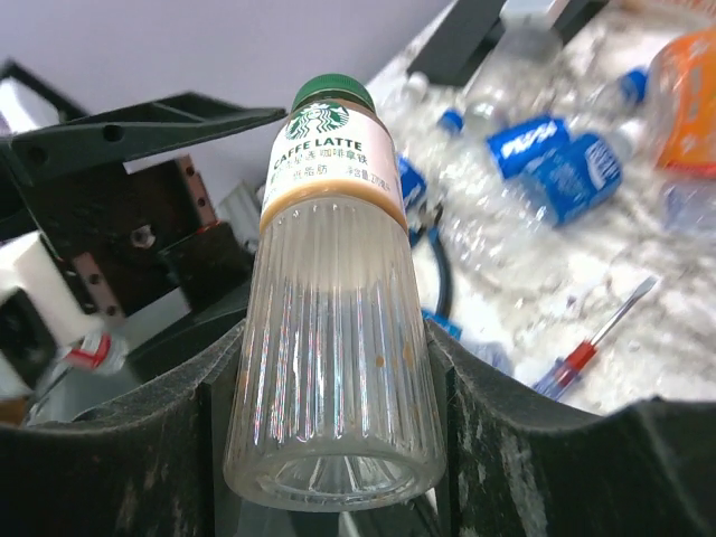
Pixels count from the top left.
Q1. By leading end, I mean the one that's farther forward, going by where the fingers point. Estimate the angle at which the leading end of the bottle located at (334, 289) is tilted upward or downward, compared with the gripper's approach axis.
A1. 3 deg up

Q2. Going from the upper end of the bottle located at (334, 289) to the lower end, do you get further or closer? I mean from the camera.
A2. Closer

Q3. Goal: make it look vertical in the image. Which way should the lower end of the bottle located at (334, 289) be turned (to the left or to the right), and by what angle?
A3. Turn it 1 deg left

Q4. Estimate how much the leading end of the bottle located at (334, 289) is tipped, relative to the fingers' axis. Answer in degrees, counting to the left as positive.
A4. 2

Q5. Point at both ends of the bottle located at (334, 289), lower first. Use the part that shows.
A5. (337, 510) and (331, 75)

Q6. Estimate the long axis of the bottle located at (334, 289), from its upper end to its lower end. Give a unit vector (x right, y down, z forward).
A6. [0.04, 0.79, -0.62]

